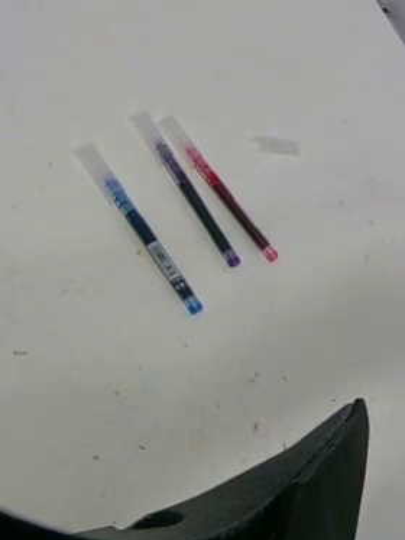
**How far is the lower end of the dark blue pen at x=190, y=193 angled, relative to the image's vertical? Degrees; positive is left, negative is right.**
-33

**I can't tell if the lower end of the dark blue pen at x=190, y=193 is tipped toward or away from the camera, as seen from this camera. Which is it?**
toward the camera

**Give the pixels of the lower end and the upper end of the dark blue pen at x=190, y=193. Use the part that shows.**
x=236, y=265 and x=137, y=113

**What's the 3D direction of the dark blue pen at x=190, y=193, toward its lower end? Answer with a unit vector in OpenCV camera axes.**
x=0.48, y=0.81, z=-0.34

